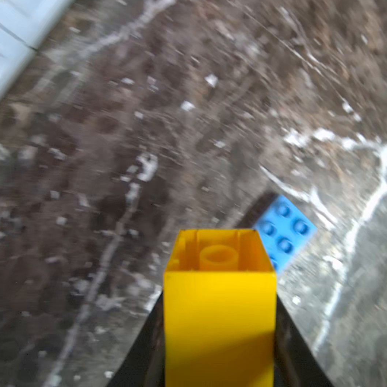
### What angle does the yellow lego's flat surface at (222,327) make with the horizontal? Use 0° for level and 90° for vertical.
12 degrees

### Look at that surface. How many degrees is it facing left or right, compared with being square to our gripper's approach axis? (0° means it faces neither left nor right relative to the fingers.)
right by 1 degree

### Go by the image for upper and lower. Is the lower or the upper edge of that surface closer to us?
the upper edge

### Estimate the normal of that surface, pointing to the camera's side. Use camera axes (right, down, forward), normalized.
[-0.07, 0.22, -0.97]

